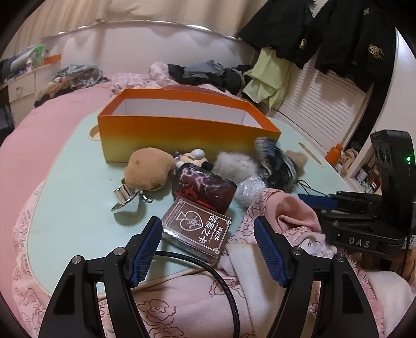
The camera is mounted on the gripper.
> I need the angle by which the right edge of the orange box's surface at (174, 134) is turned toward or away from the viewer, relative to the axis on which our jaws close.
10° away
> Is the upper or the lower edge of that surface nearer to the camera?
Upper
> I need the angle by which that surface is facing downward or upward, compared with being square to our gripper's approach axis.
30° down
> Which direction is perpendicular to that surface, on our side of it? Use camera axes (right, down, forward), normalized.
x=0.17, y=0.67, z=-0.72
